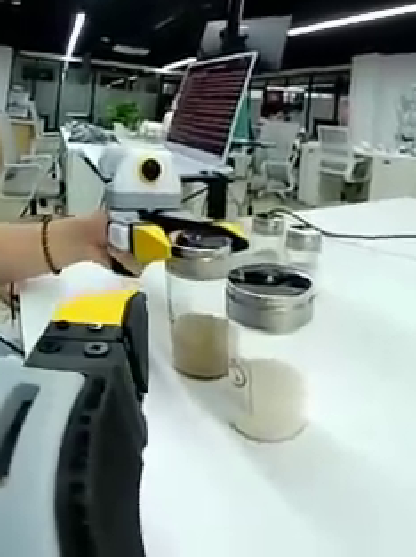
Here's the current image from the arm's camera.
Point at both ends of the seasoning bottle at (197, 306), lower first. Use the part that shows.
(203, 378) and (194, 232)

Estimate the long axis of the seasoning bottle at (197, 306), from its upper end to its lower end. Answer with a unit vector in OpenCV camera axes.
(0.00, 0.92, 0.39)

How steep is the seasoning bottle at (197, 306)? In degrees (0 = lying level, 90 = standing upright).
89°

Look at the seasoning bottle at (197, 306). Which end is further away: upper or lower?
lower

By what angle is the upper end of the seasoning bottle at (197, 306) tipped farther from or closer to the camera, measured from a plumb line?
1° farther

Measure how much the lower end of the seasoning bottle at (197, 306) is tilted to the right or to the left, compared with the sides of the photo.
3° right

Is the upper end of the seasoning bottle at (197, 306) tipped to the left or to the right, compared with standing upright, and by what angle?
0°

